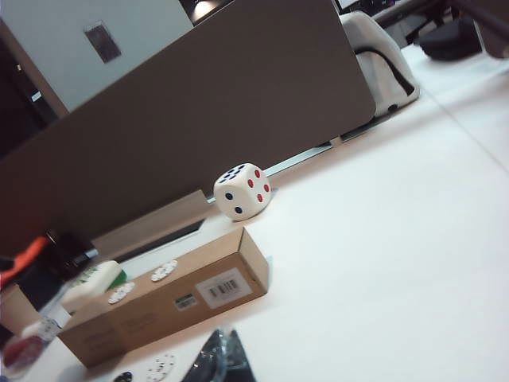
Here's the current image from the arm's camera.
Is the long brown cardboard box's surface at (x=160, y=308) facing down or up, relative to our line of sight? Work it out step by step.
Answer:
Normal (right, down, forward): (-0.10, 0.36, -0.93)
Result: down
